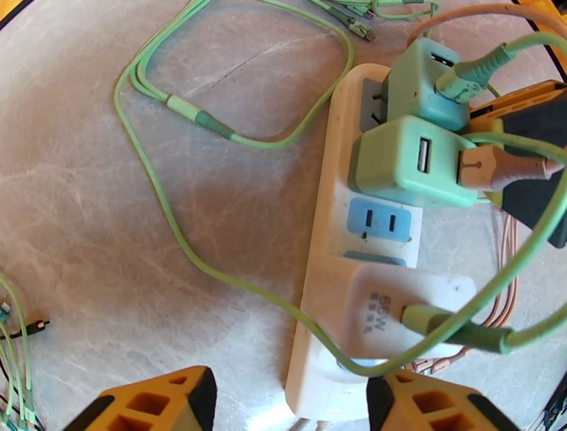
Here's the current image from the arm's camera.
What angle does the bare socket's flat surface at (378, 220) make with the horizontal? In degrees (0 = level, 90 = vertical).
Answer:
4°
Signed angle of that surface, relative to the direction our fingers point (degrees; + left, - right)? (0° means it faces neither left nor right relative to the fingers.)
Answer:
-8
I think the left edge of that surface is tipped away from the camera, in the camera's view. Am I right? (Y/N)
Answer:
N
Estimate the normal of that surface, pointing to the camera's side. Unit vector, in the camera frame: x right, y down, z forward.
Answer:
x=0.11, y=-0.04, z=-0.99
